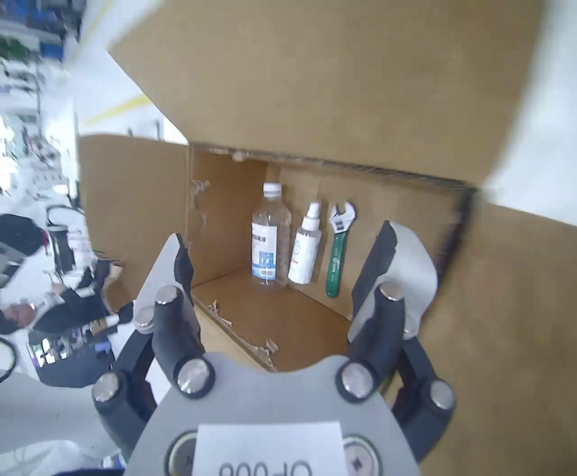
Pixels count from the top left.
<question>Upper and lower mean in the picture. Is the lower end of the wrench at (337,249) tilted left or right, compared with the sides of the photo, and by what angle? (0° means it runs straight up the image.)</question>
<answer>8 degrees left</answer>
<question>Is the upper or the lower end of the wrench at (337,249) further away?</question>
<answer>lower</answer>
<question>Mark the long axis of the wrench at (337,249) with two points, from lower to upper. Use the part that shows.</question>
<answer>(330,297) and (344,201)</answer>
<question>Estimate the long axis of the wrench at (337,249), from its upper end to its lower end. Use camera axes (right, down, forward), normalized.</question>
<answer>x=-0.09, y=0.97, z=0.25</answer>
